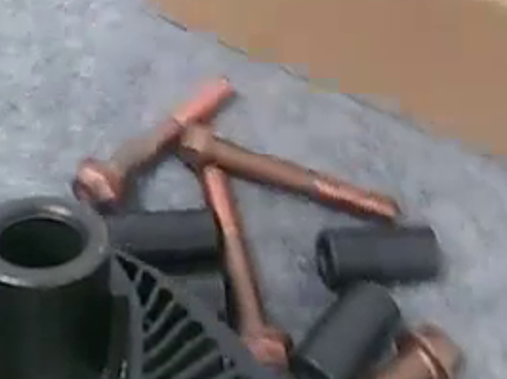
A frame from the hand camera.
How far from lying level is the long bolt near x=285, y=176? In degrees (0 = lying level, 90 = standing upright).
6 deg
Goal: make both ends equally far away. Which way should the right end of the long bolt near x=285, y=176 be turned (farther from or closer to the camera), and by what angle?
Turn it closer to the camera by 6 deg
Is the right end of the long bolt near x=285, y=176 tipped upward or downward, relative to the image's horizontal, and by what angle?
Downward by 19 deg
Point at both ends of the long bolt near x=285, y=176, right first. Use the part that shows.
x=399, y=215 and x=179, y=139
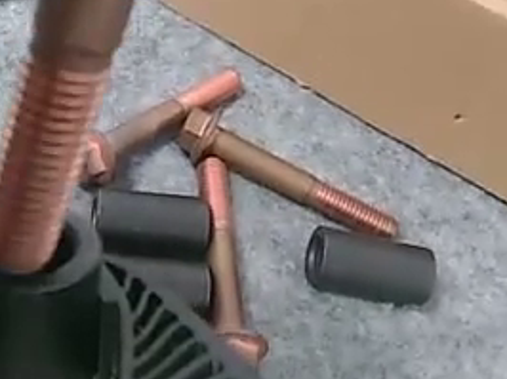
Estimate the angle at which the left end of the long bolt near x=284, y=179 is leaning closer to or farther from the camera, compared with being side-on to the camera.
Closer to the camera by 9 deg
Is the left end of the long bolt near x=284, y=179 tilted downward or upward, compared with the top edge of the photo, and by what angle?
Upward by 27 deg
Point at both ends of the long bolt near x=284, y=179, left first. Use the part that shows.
x=182, y=126 and x=395, y=236
